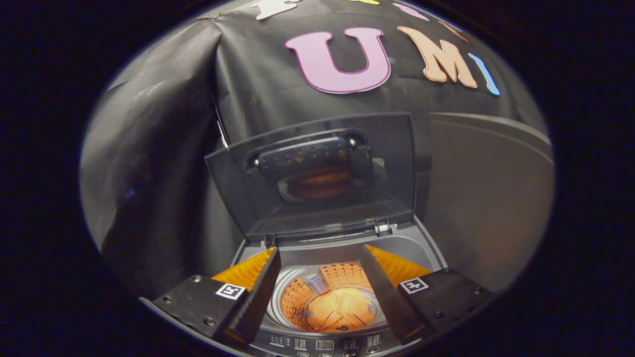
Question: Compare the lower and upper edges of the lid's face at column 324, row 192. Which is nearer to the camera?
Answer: the upper edge

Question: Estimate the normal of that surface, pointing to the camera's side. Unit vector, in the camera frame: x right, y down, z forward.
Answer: x=-0.06, y=0.32, z=-0.95

